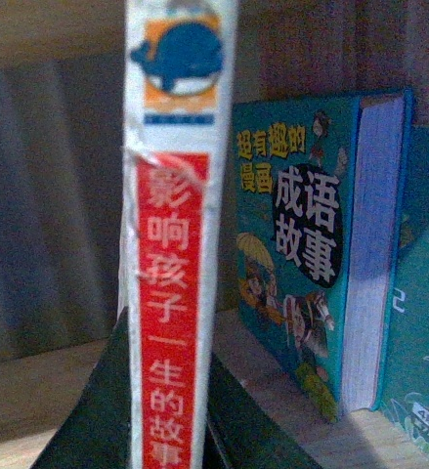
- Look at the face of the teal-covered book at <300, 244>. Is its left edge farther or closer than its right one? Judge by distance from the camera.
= farther
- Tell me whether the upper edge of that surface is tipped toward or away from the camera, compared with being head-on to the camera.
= toward
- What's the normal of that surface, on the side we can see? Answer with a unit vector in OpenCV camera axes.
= (-0.93, 0.17, -0.33)
